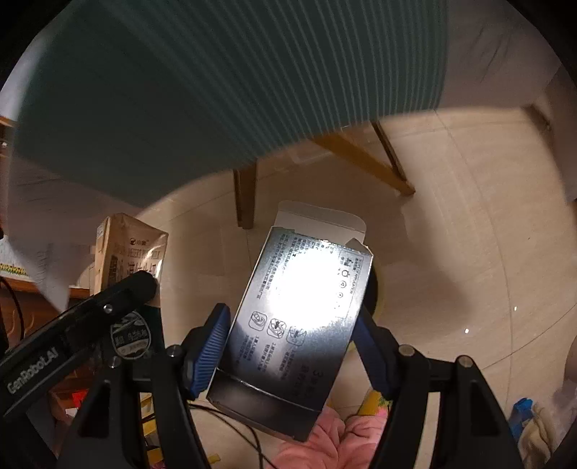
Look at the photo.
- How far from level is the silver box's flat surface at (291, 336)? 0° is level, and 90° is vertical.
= 20 degrees
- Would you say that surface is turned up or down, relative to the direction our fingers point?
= Up
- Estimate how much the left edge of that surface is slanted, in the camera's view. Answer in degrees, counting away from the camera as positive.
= 5
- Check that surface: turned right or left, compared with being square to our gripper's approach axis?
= Left
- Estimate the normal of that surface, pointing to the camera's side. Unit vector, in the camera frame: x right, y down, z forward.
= [-0.11, -0.47, -0.87]
